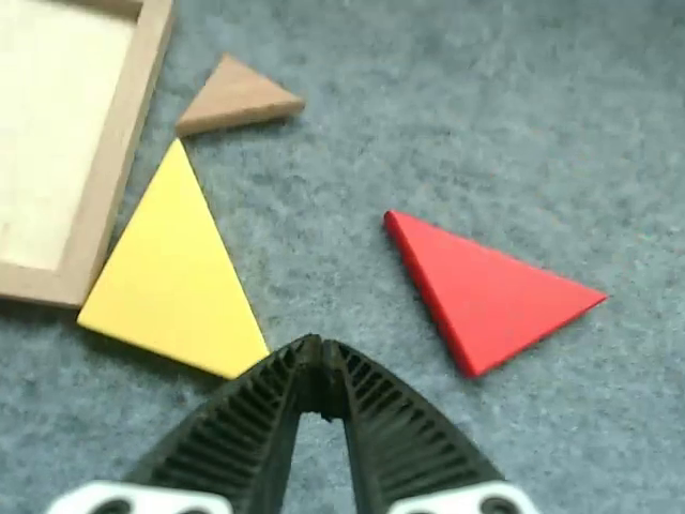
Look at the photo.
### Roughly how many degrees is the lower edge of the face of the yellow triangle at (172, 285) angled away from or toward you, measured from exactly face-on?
Toward by 13°.

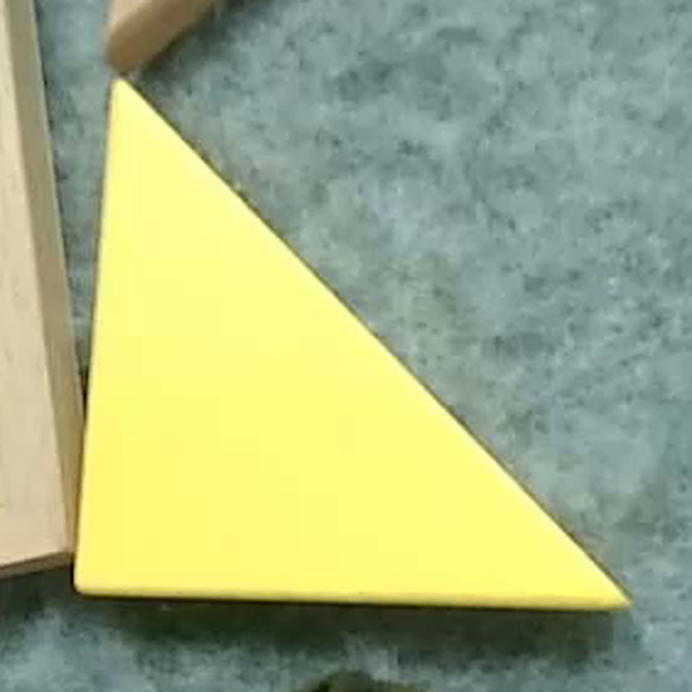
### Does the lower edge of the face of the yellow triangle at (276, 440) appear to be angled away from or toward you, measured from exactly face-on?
Toward.

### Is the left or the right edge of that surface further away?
Left.

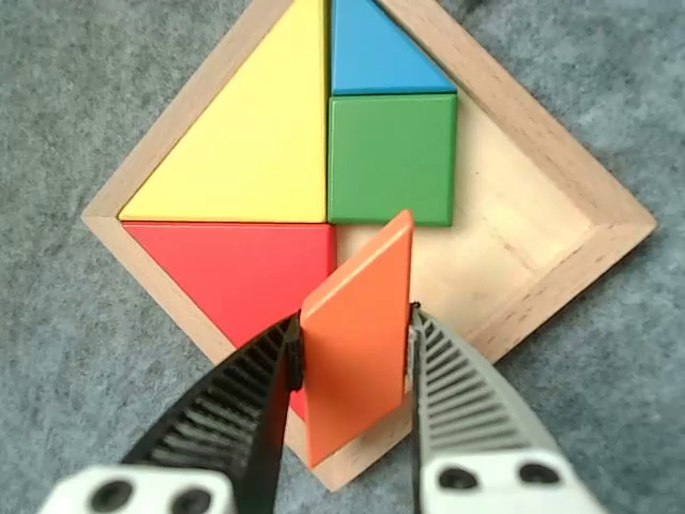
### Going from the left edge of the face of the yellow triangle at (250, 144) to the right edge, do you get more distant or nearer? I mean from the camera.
Nearer.

